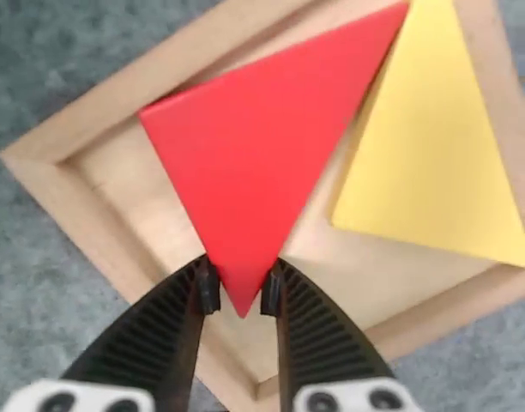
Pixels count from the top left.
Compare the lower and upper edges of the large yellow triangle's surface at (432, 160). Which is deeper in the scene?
Lower
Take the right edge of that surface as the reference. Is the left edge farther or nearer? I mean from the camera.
Nearer
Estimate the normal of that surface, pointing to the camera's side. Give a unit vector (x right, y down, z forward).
[0.11, 0.37, -0.92]
